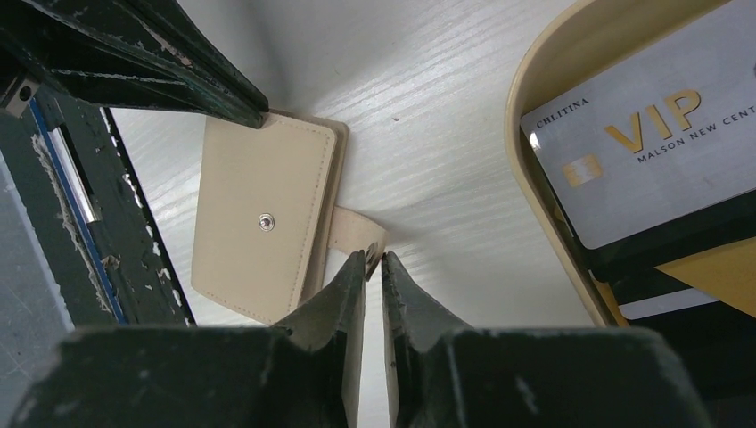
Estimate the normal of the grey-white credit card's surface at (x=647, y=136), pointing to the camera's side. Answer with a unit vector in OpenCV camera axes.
(-0.42, 0.03, -0.91)
